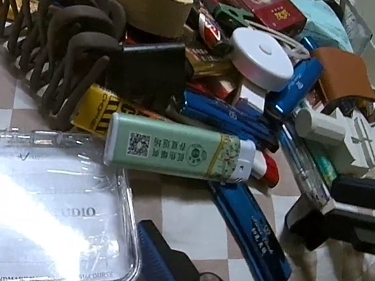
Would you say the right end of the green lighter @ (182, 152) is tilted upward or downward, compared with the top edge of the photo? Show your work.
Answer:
Ends: right (257, 166); left (105, 138)
Result: down
